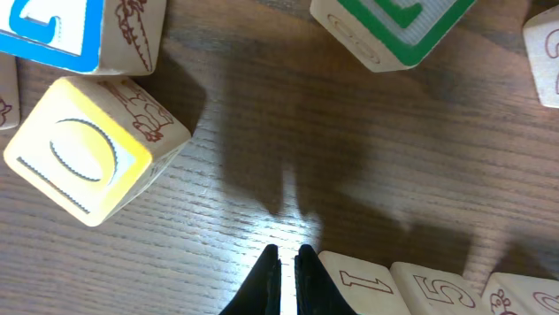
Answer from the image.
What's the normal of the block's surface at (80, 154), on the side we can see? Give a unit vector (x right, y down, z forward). (-0.02, 0.28, -0.96)
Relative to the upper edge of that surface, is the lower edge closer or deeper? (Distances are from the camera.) deeper
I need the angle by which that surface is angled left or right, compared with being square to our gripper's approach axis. 0 deg
